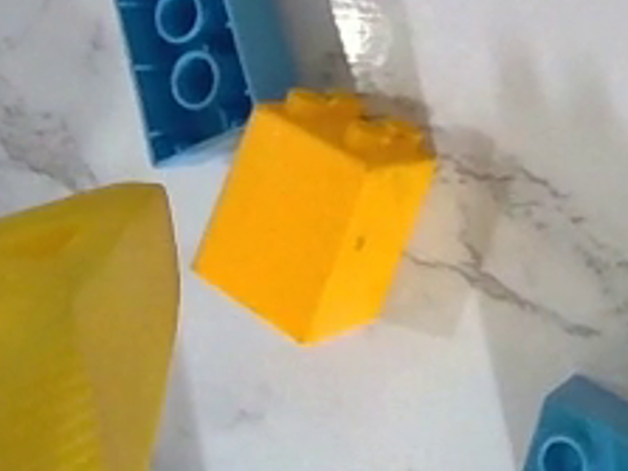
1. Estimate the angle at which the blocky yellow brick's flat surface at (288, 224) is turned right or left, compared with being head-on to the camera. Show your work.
Normal (right, down, forward): [-0.51, 0.10, -0.85]
Result: 32 degrees left.
